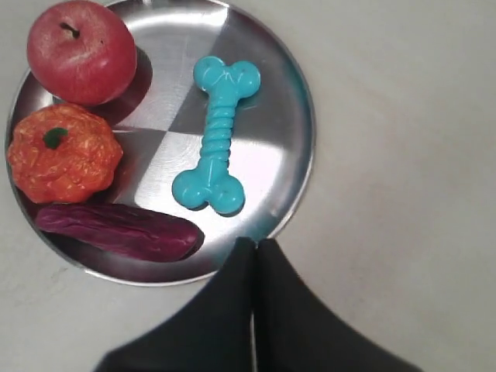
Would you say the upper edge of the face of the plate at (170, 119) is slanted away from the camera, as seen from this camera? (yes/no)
yes
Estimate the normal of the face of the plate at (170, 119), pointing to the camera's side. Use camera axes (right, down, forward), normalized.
[-0.02, -0.16, -0.99]
